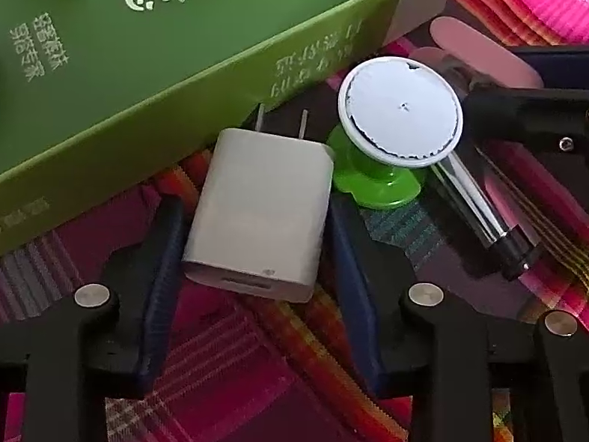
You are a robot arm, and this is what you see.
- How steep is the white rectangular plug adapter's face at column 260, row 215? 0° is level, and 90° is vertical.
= 3°.
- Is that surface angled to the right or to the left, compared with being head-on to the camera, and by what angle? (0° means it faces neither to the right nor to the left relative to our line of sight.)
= Right by 1°.
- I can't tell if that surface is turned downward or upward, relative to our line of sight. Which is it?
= Up.
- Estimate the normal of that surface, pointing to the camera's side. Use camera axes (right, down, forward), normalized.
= x=0.08, y=-0.39, z=-0.92
